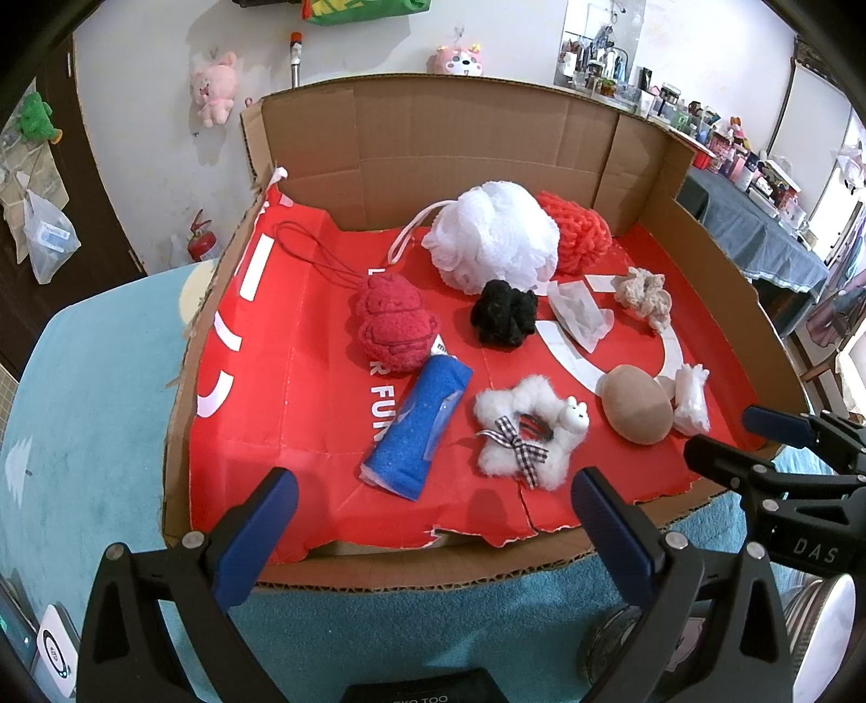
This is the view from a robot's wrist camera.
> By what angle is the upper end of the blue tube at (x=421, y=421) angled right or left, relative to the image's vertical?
right by 28 degrees
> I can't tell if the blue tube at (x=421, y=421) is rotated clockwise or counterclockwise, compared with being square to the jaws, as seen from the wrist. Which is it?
clockwise
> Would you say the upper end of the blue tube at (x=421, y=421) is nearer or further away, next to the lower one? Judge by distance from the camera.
further away
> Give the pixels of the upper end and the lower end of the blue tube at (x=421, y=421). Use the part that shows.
(x=458, y=350) and (x=383, y=491)
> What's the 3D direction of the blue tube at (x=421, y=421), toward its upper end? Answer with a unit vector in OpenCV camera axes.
(0.43, -0.74, 0.51)
